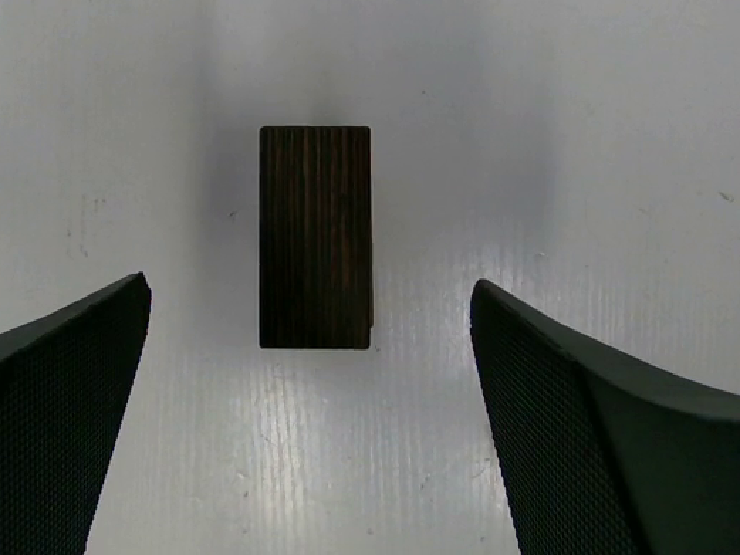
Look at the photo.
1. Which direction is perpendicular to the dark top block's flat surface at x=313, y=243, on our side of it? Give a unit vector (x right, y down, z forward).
(0.06, 0.10, -0.99)
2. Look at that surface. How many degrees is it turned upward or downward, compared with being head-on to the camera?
down by 2 degrees
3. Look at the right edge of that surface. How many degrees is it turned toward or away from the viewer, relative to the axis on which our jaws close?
0 degrees
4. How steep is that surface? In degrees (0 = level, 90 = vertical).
1 degree
